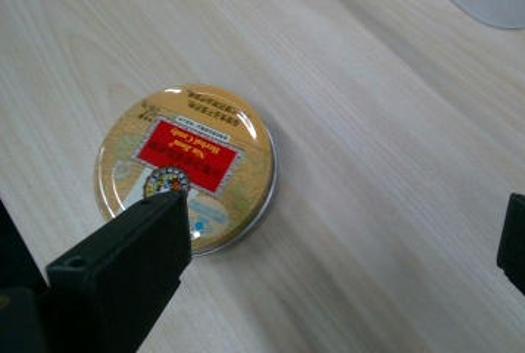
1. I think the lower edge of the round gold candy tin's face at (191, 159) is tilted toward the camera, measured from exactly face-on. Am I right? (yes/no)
Yes.
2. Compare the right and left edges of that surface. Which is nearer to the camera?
Right.
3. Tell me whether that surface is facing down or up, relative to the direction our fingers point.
Up.
